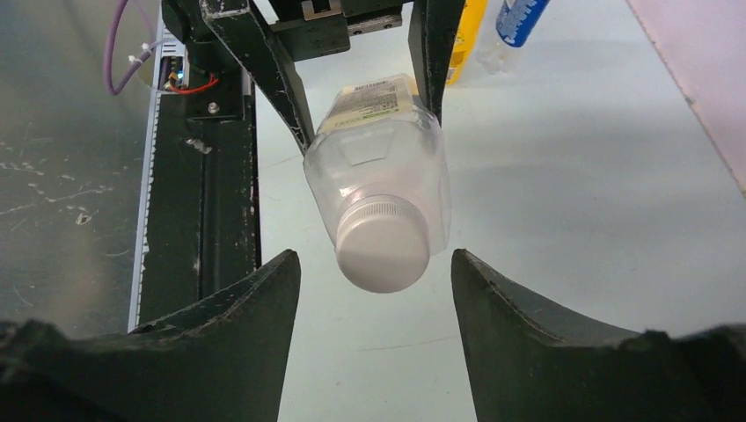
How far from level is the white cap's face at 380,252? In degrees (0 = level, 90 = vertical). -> 47 degrees
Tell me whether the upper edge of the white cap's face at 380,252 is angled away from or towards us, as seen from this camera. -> towards
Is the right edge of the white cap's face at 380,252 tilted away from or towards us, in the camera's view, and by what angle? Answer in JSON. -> {"direction": "towards", "degrees": 2}
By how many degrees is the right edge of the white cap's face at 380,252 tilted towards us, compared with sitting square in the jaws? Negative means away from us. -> 2
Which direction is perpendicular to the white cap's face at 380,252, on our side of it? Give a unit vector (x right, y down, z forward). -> (-0.05, 0.37, -0.93)
